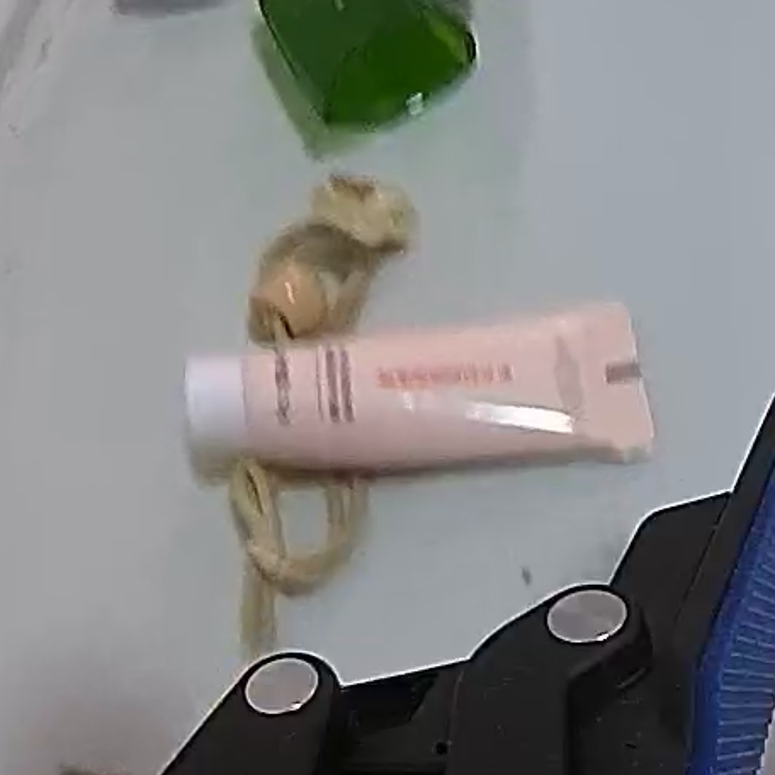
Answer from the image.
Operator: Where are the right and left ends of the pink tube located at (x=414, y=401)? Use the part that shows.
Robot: (x=645, y=374) and (x=186, y=421)
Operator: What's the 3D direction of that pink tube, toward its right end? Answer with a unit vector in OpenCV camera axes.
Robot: x=0.99, y=-0.11, z=0.05
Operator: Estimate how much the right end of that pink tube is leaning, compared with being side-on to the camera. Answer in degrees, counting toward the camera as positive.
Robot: -4
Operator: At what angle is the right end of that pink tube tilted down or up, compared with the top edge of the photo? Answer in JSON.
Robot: {"direction": "up", "degrees": 6}
